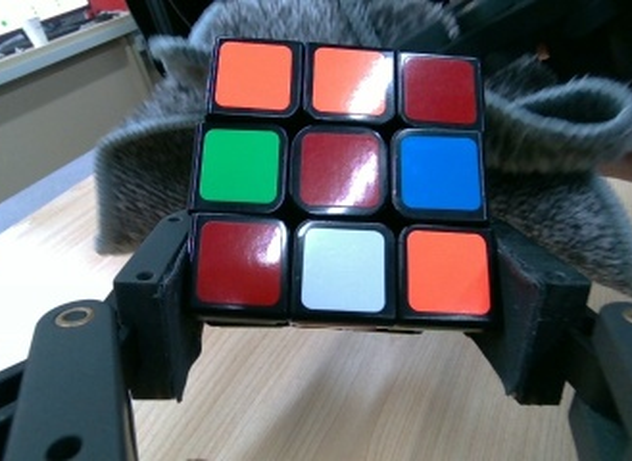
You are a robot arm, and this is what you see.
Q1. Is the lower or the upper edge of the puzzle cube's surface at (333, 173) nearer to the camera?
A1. Lower.

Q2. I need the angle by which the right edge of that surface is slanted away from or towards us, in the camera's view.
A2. Away by 4°.

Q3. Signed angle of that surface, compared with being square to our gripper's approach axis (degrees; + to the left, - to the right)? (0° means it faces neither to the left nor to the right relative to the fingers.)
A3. 3

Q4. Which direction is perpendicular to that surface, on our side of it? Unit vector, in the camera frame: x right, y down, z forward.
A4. (0.03, -0.23, -0.97)

